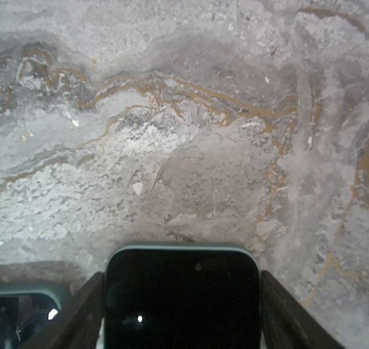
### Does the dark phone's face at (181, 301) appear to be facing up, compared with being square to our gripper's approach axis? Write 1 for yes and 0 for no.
1

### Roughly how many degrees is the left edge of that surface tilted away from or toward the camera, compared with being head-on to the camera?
away by 1 deg

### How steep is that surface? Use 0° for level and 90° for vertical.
1 deg

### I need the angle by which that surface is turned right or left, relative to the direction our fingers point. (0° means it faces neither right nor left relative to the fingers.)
left by 2 deg

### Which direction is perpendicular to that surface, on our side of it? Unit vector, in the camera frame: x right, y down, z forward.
x=0.00, y=-0.03, z=-1.00

